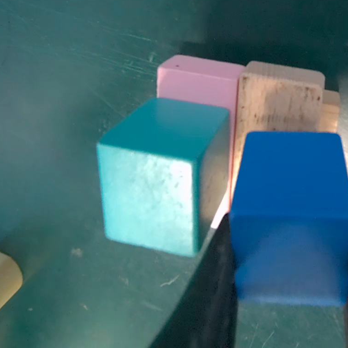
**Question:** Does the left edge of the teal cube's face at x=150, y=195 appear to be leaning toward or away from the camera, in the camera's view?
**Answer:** Away.

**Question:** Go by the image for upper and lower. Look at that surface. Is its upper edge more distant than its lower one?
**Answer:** No.

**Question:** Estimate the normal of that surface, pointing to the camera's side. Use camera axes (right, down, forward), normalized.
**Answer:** [-0.41, 0.53, -0.74]

